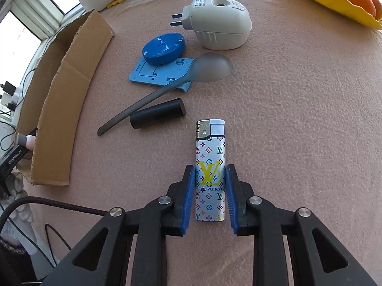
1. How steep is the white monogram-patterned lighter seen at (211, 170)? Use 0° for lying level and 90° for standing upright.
8 degrees
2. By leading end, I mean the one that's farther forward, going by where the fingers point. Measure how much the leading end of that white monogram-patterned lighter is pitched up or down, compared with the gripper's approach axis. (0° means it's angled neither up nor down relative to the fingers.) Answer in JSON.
{"direction": "up", "degrees": 68}
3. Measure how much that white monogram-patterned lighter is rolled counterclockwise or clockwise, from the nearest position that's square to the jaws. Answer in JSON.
{"direction": "none", "degrees": 0}
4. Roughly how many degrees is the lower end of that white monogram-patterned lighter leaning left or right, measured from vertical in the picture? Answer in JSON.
{"direction": "none", "degrees": 0}
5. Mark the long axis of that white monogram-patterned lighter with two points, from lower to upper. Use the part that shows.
(210, 221) and (211, 119)
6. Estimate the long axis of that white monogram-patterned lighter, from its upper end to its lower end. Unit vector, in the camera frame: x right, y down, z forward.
x=-0.02, y=1.00, z=-0.04
